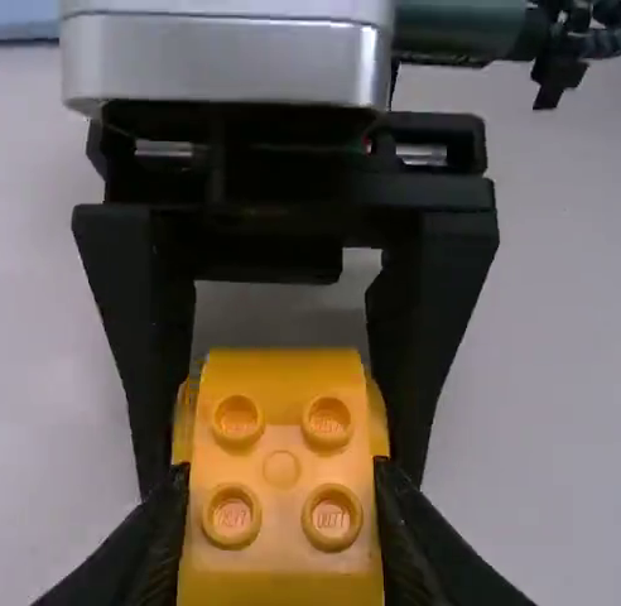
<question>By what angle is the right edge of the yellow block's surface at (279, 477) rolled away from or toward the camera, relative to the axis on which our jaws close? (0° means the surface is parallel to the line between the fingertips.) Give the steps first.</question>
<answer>Normal (right, down, forward): (0.03, -0.56, -0.83)
Line between the fingertips: (1.00, -0.01, 0.06)
Result: Toward the camera by 1 degree.</answer>
